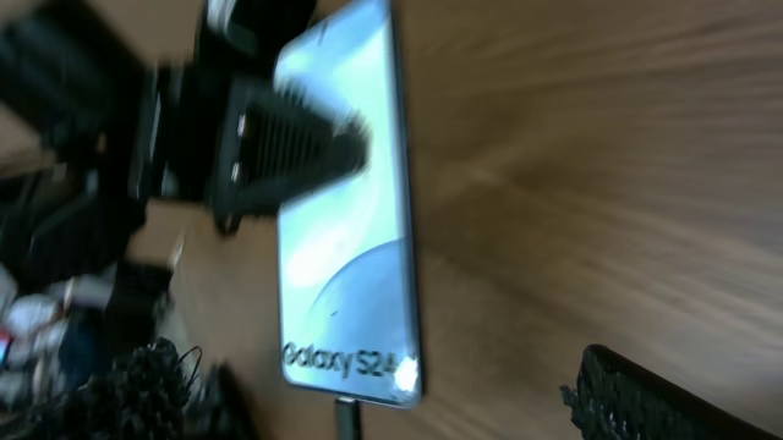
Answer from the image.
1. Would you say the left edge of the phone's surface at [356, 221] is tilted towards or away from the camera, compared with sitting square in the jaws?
Away
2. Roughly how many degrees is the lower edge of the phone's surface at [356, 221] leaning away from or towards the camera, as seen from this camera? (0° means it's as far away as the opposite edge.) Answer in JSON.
{"direction": "towards", "degrees": 3}
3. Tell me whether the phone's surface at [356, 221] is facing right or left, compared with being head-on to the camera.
Left
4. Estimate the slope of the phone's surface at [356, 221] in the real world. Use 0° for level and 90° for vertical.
16 degrees
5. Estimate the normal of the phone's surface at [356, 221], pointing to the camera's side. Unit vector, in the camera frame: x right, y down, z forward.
(-0.61, -0.05, -0.79)
